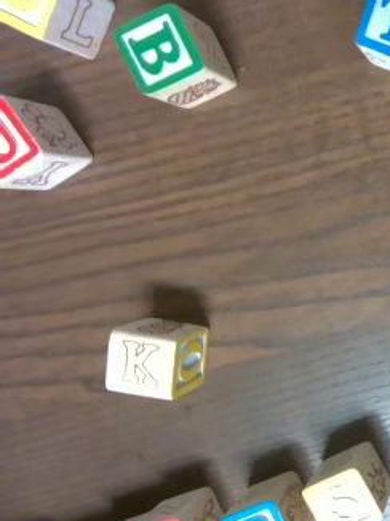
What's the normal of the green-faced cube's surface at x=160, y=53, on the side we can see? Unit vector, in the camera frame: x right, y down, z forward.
[-0.47, 0.11, -0.87]
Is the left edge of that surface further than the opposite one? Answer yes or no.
Yes
